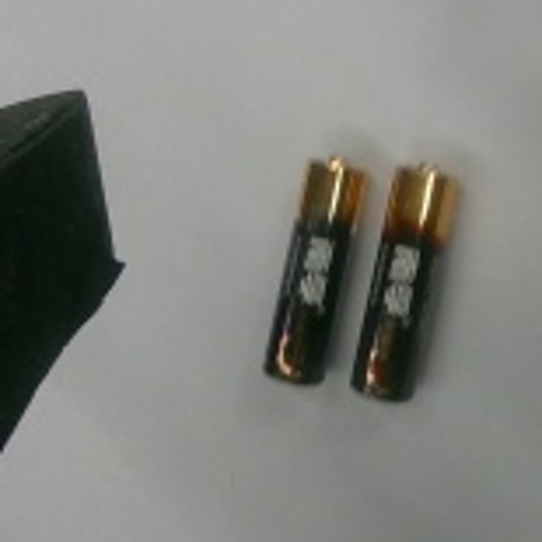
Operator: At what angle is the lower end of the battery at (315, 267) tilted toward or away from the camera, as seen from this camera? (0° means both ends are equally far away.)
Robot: away by 6°
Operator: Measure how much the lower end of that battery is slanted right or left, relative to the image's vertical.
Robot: left by 13°
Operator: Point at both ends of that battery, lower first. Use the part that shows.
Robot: (288, 381) and (341, 159)
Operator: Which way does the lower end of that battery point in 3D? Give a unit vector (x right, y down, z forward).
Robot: (-0.22, 0.97, 0.13)
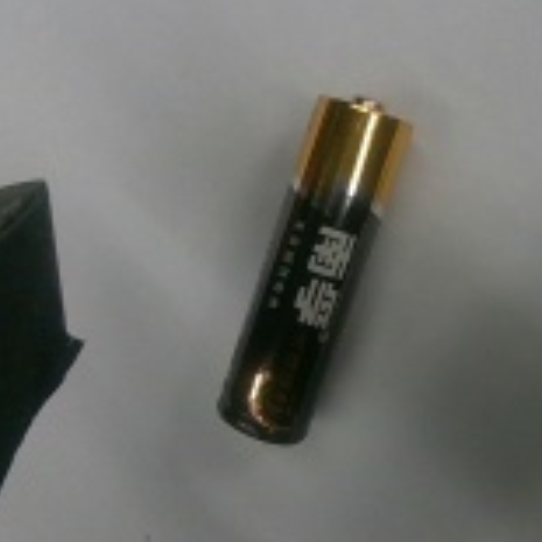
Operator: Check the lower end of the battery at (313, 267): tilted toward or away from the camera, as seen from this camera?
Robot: away
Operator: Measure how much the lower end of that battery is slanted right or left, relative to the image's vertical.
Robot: left by 20°
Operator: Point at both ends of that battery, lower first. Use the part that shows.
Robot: (253, 437) and (372, 100)
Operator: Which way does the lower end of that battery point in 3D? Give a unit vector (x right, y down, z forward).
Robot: (-0.33, 0.93, 0.16)
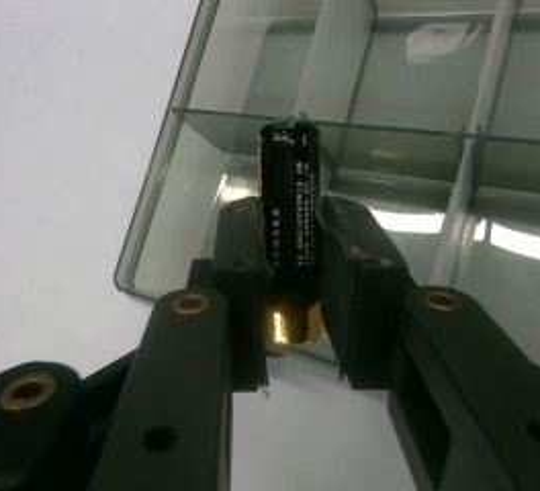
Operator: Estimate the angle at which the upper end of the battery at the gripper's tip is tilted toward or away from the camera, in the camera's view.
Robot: toward by 2°
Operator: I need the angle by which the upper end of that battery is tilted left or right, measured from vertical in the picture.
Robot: left by 3°
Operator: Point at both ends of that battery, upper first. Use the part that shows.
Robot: (285, 123) and (298, 342)
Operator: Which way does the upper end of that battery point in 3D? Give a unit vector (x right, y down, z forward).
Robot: (-0.06, -1.00, -0.06)
